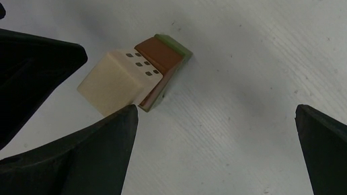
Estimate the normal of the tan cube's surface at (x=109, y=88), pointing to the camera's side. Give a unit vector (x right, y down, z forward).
x=-0.29, y=0.16, z=-0.94
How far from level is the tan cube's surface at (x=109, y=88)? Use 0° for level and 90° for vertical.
1°
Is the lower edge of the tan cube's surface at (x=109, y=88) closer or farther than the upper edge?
Farther
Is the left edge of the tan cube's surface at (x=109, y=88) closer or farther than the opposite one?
Farther
